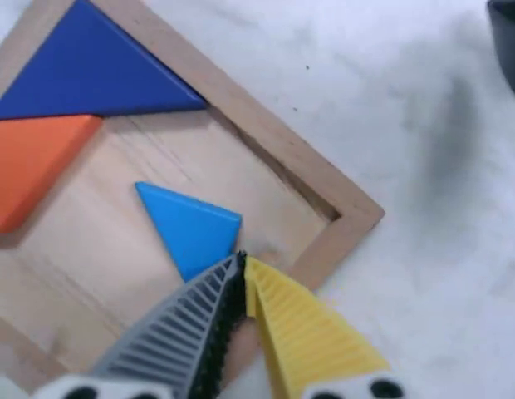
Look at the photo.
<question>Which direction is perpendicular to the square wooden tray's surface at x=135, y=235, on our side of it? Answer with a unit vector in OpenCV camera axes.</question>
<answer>[-0.06, 0.07, -1.00]</answer>
